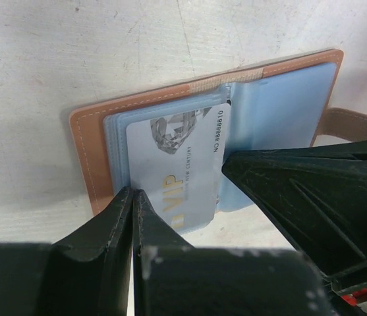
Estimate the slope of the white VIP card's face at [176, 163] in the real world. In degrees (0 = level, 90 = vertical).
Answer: 3 degrees
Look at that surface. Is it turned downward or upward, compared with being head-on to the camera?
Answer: down
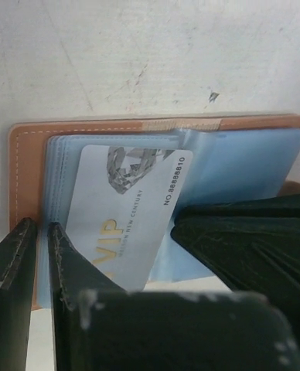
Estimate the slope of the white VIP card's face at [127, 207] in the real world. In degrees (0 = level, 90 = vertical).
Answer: 5 degrees
